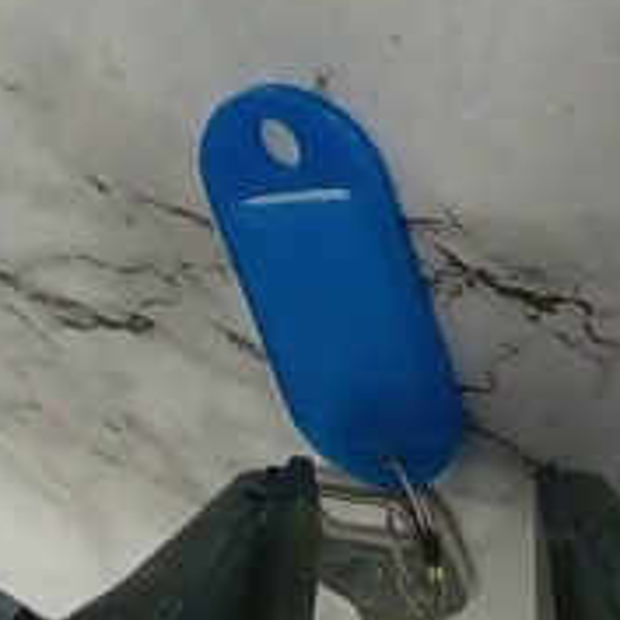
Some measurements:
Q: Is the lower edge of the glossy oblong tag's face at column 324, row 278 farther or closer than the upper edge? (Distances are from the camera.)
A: farther
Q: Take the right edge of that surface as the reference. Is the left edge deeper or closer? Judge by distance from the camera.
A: deeper
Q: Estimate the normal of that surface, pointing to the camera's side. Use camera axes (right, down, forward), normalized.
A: [-0.50, 0.48, -0.72]
